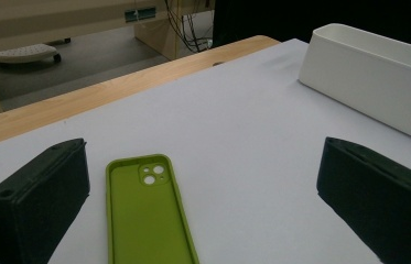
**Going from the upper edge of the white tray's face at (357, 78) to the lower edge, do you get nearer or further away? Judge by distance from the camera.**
further away

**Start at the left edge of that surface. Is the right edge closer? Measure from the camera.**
yes

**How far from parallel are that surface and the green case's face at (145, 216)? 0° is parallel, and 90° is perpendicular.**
87 deg

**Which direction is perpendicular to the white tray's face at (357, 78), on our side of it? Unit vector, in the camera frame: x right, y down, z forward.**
(-0.73, 0.42, -0.53)

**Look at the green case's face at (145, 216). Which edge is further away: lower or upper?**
upper

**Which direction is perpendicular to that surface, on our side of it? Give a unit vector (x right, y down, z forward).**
(0.15, -0.74, -0.66)

